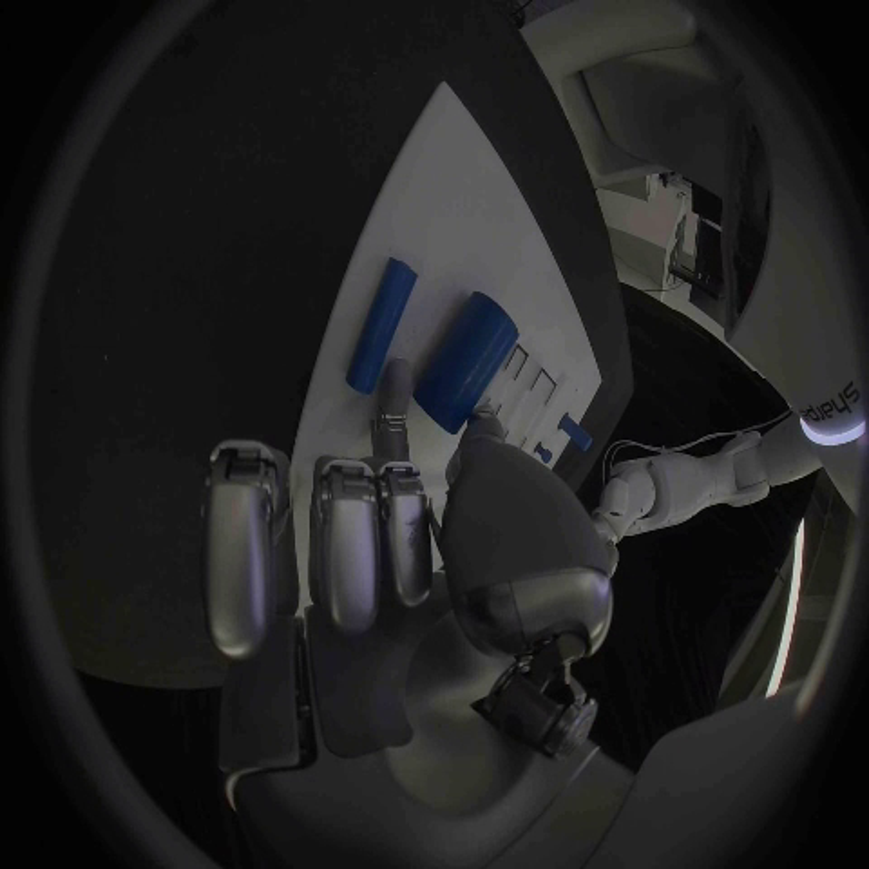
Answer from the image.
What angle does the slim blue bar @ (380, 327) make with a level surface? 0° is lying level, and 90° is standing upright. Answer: 0°.
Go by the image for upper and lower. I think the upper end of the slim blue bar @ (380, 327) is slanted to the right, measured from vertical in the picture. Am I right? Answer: Yes.
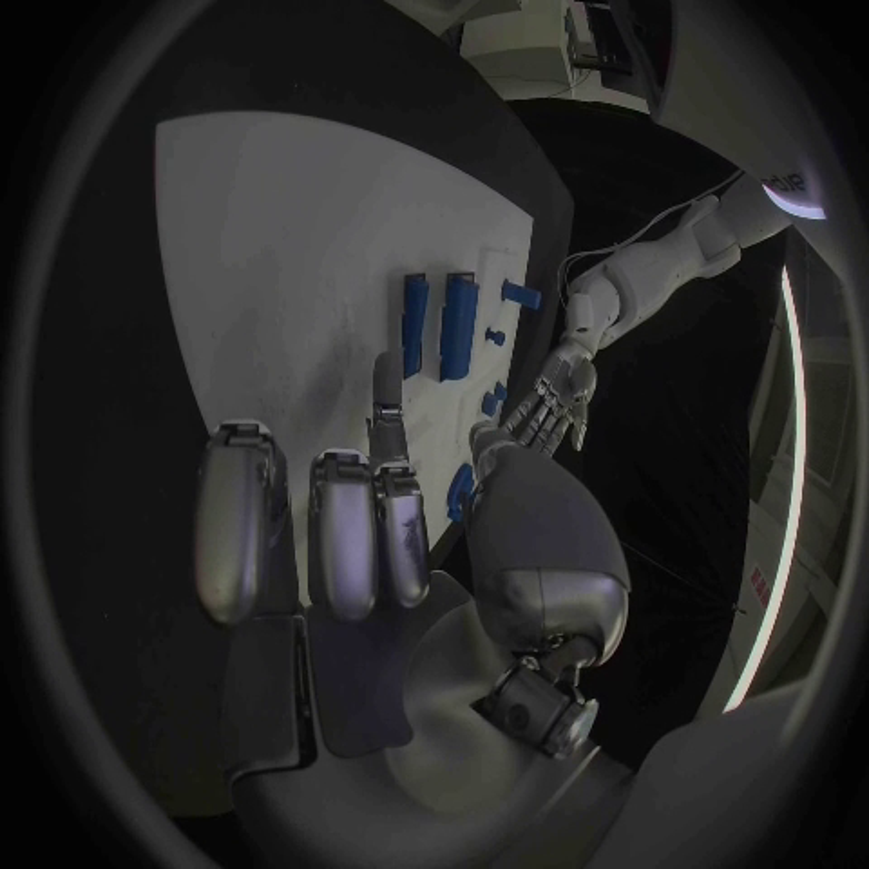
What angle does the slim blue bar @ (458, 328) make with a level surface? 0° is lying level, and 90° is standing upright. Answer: 1°.
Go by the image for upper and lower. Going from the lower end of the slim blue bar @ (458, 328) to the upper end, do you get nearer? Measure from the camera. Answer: Yes.
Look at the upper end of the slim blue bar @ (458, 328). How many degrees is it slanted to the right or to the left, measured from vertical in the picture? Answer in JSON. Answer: {"direction": "right", "degrees": 6}
